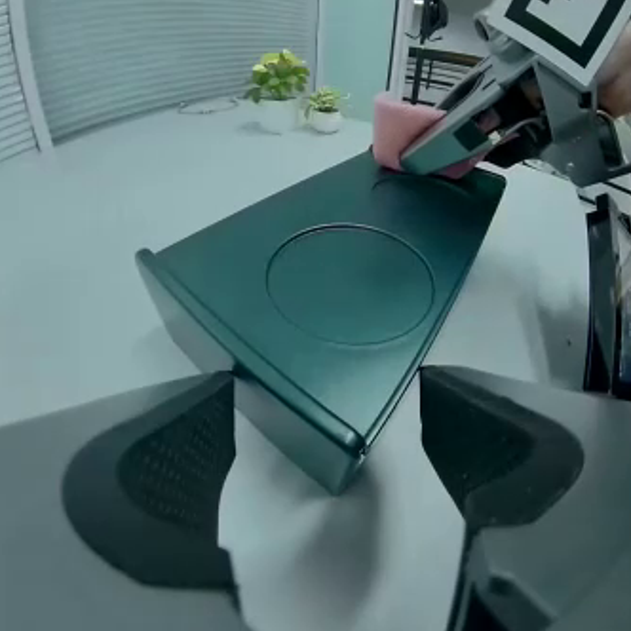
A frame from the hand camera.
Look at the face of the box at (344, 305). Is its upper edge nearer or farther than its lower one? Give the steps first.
Normal (right, down, forward): (0.01, -0.61, -0.79)
Result: Farther.
